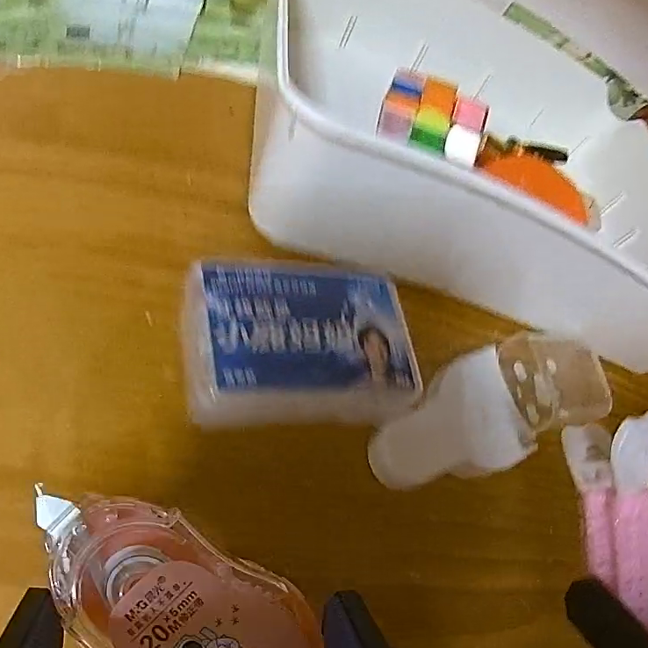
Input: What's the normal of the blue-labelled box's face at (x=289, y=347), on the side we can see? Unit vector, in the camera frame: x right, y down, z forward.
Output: [0.37, -0.49, -0.79]
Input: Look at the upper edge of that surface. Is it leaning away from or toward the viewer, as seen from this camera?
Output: away from the viewer
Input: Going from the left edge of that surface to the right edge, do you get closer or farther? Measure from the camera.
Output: farther
